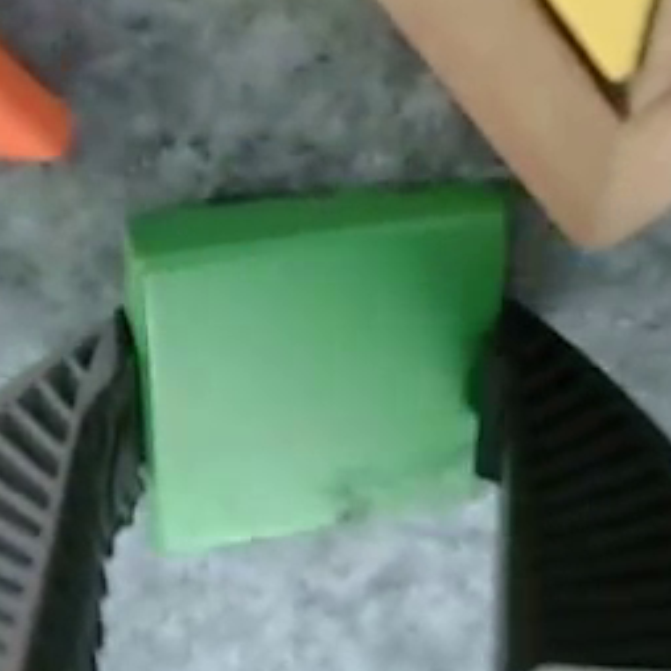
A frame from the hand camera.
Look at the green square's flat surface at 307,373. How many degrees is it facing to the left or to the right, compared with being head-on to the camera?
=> 15° right.
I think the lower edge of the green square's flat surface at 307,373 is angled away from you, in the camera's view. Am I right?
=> Yes.
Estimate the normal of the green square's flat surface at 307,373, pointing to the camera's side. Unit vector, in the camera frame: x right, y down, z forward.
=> x=0.23, y=0.54, z=-0.81
